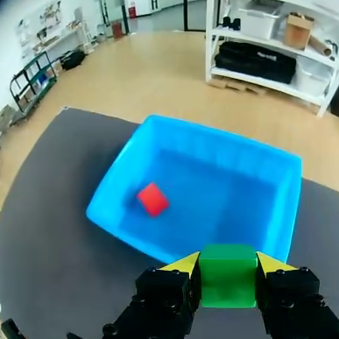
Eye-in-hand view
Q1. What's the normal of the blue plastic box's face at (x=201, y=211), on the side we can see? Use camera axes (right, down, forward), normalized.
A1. [-0.21, -0.53, -0.82]

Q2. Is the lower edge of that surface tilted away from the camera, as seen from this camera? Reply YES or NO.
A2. NO

